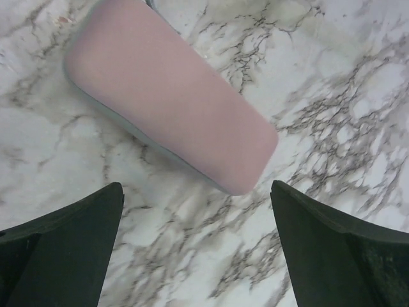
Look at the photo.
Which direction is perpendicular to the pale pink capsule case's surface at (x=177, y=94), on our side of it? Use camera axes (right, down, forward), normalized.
[0.40, 0.13, -0.90]
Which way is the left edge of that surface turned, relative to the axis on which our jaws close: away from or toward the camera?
Toward
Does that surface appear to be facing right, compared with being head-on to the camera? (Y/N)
Y
